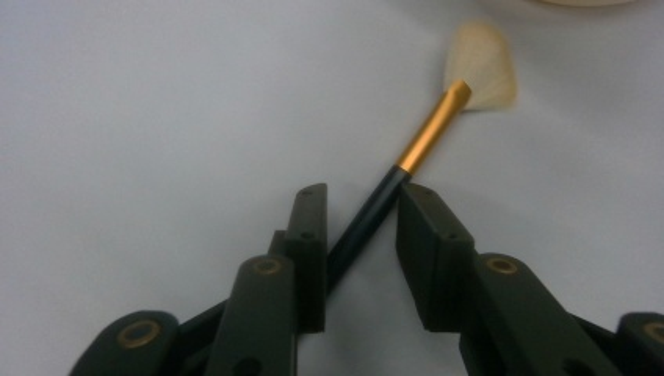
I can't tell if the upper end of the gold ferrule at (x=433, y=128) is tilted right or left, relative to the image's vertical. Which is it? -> right
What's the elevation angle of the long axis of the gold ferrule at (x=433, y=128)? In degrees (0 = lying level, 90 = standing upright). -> 0°
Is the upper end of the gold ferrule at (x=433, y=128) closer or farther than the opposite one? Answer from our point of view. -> farther
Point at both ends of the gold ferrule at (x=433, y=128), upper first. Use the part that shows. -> (x=466, y=83) and (x=402, y=169)
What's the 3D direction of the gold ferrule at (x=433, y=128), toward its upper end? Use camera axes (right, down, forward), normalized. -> x=0.61, y=-0.79, z=0.09
